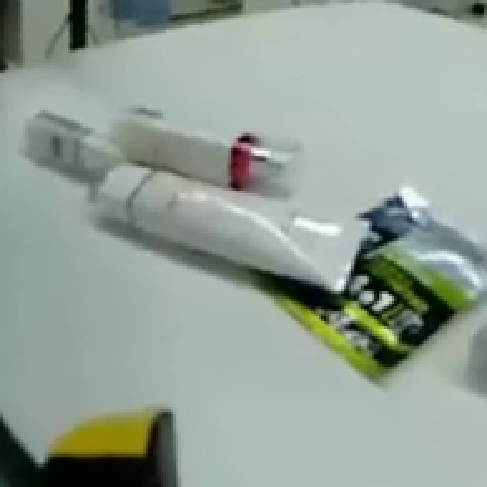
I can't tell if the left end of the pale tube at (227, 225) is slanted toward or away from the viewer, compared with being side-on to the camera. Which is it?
away
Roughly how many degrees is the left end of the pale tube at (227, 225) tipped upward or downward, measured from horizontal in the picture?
up by 17°
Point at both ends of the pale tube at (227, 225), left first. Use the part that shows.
(97, 182) and (360, 264)
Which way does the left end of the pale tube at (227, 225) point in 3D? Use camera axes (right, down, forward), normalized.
[-0.91, -0.26, 0.33]
